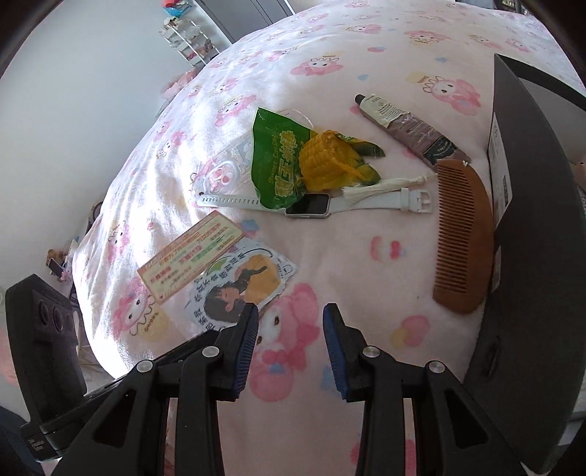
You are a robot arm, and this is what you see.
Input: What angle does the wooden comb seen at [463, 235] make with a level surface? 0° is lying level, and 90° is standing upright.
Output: 2°
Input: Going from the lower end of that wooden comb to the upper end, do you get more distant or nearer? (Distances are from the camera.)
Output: More distant
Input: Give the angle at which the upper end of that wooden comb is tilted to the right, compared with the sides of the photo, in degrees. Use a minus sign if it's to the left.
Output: 0
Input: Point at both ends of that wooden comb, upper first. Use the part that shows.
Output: [456, 158] and [457, 312]
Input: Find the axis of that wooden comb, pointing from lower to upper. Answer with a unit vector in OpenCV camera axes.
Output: [0.24, -0.93, 0.27]
